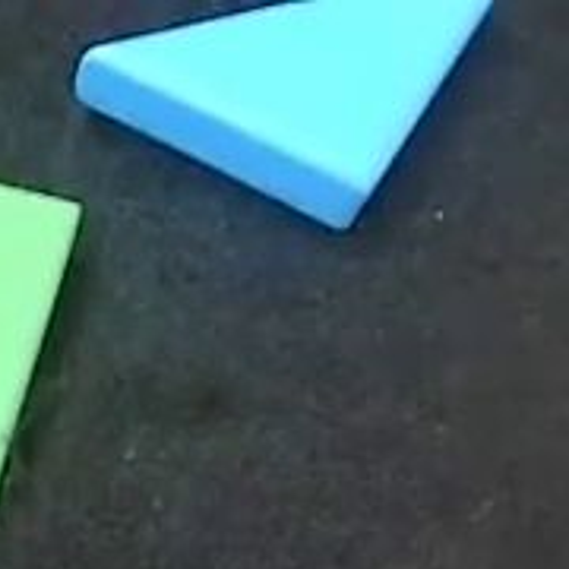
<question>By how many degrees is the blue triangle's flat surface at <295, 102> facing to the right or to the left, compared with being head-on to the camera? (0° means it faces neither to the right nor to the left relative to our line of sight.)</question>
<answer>19 deg right</answer>
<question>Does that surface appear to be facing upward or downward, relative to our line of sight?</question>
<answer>up</answer>
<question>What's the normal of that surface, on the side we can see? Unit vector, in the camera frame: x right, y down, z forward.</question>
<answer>[0.28, -0.49, -0.83]</answer>
